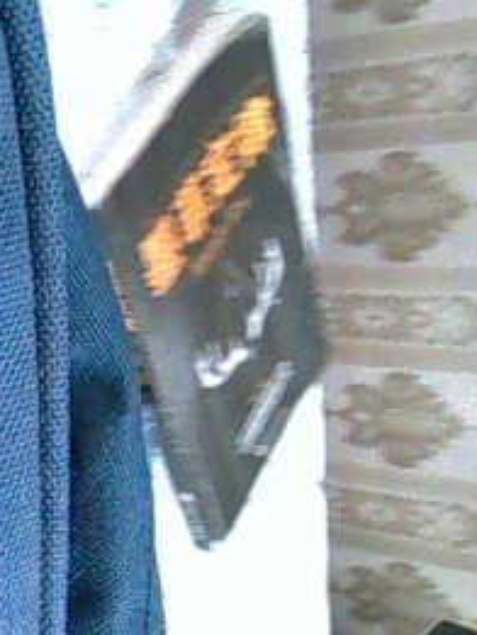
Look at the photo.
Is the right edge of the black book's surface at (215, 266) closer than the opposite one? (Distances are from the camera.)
no
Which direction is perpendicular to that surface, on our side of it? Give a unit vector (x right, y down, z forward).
[0.90, 0.09, -0.42]
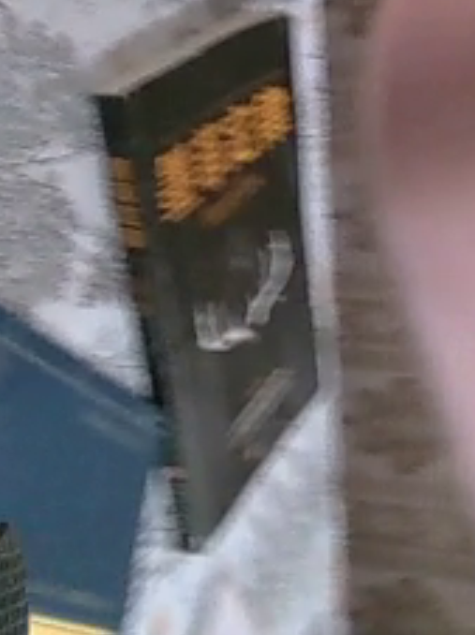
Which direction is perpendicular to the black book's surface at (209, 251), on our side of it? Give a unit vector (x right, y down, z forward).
[0.89, 0.09, -0.45]
